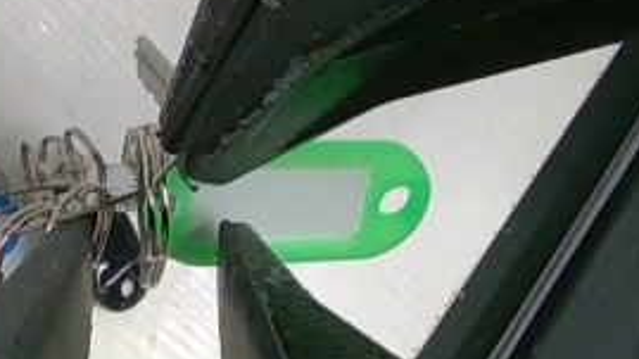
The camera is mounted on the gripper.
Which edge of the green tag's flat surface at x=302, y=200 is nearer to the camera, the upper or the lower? Upper
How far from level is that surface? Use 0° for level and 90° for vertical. 26 deg
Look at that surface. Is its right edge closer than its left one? No
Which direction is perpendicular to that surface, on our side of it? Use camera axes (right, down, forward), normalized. x=0.38, y=0.34, z=-0.86
